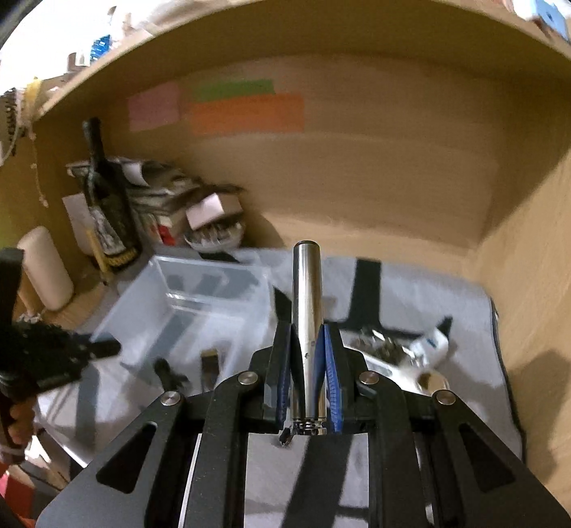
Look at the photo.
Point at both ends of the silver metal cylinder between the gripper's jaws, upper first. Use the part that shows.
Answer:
[306, 240] and [309, 433]
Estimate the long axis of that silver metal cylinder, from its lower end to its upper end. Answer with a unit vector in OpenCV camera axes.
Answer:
x=0.04, y=-0.76, z=0.65
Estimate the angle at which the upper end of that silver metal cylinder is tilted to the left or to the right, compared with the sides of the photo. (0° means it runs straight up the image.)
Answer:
1 deg to the left
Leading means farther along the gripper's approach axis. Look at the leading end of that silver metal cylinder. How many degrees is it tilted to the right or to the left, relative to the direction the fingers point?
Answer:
1 deg to the left
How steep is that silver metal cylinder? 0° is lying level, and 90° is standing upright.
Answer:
12 deg
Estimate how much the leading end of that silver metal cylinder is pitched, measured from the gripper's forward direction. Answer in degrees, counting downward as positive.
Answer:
-36
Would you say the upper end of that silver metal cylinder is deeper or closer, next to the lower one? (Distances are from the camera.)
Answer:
deeper
